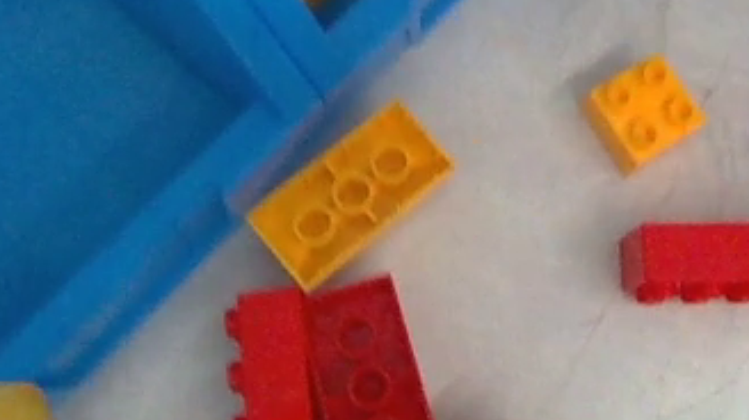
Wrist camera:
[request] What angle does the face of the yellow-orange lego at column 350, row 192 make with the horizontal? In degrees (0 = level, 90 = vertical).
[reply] 3 deg.
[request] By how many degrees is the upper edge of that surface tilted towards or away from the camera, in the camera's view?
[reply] Away by 10 deg.
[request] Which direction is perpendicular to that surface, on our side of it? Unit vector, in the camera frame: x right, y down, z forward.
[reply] (0.00, -0.15, -0.99)
